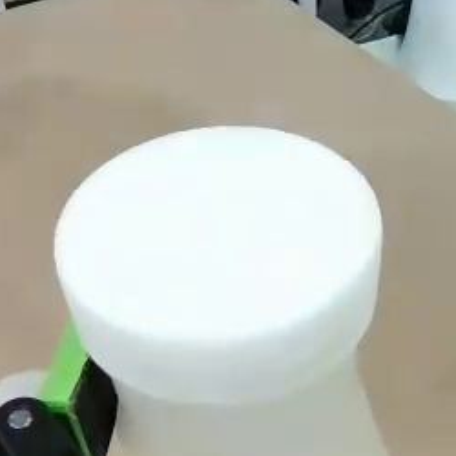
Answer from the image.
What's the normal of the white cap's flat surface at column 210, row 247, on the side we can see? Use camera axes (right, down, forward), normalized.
(-0.12, -0.72, -0.69)
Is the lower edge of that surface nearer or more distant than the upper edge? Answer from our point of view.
Nearer.
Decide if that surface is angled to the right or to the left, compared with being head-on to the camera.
To the left.
